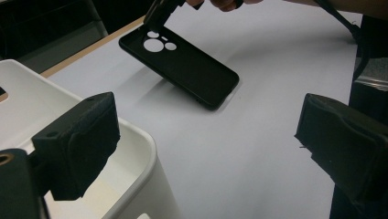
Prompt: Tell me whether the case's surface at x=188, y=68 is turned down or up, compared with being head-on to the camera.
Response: Up

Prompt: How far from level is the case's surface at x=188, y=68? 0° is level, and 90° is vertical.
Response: 25°

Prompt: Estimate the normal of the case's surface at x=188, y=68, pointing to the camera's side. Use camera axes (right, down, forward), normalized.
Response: (0.18, -0.52, -0.83)

